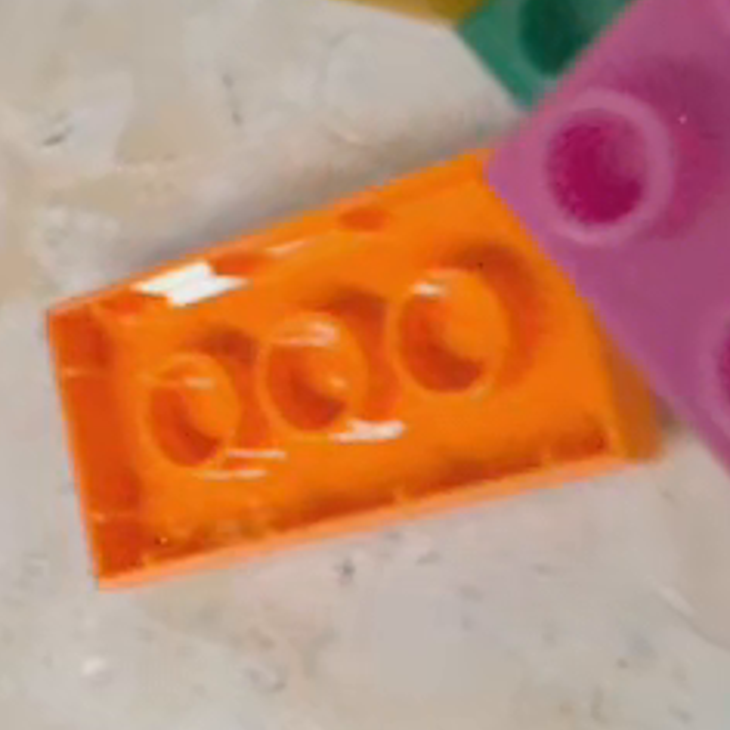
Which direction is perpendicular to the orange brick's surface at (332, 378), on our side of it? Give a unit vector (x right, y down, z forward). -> (-0.51, 0.02, -0.86)
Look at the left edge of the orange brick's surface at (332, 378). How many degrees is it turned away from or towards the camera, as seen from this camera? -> Away by 31 degrees
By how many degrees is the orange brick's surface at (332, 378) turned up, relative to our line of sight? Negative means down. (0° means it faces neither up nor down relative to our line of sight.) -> -1
